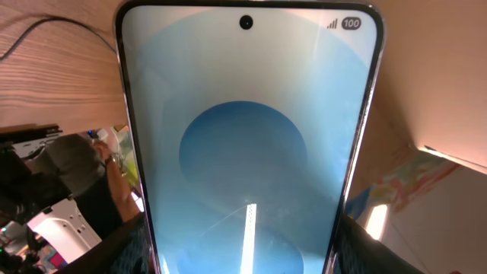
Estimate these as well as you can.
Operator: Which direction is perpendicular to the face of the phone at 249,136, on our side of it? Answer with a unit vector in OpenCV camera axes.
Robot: [-0.06, 0.38, -0.92]
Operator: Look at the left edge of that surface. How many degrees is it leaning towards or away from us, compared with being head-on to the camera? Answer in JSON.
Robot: {"direction": "away", "degrees": 3}
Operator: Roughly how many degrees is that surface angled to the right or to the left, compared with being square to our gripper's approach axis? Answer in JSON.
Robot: {"direction": "left", "degrees": 3}
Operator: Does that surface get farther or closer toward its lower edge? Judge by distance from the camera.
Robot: Farther.
